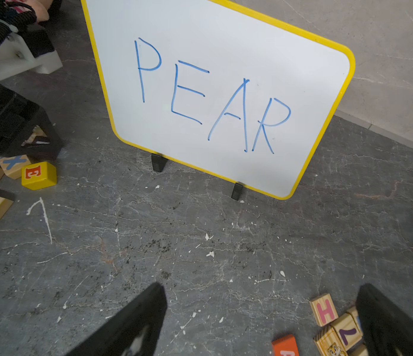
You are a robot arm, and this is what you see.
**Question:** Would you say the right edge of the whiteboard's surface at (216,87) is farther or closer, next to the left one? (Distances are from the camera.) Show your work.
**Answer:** Normal (right, down, forward): x=-0.40, y=0.61, z=-0.68
Result: closer

